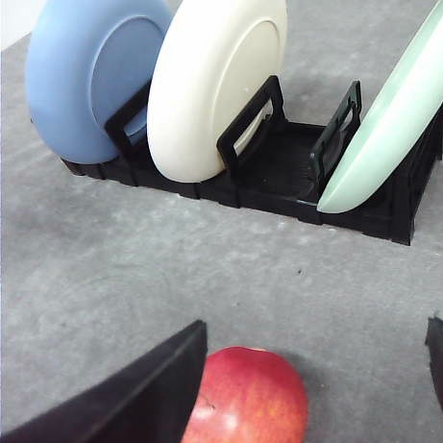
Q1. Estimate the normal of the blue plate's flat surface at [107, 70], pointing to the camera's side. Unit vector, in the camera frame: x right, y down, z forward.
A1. x=0.85, y=0.40, z=-0.36

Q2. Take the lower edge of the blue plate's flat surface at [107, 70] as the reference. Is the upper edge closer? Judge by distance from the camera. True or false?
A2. true

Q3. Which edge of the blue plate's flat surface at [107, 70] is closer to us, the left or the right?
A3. left

